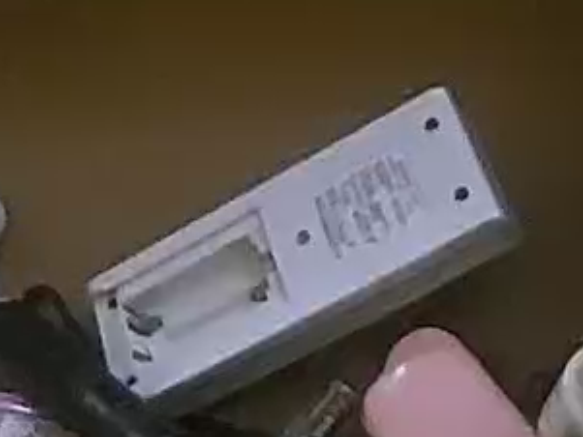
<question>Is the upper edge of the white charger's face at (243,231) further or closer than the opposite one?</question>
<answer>Further</answer>
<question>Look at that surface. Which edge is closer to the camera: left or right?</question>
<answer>Right</answer>
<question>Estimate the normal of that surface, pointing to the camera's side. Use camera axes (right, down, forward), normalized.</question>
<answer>(-0.42, -0.39, -0.82)</answer>
